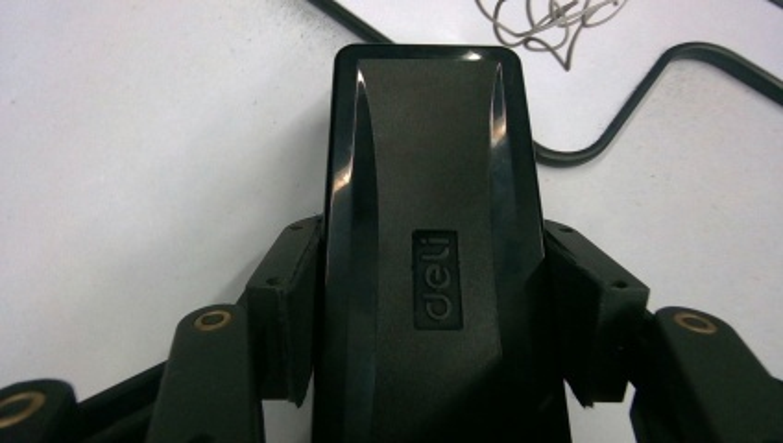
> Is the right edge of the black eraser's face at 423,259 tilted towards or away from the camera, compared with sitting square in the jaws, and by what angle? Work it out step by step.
Normal (right, down, forward): x=0.03, y=-0.31, z=-0.95
Line between the fingertips: x=1.00, y=0.00, z=0.00
Result: 2° away.
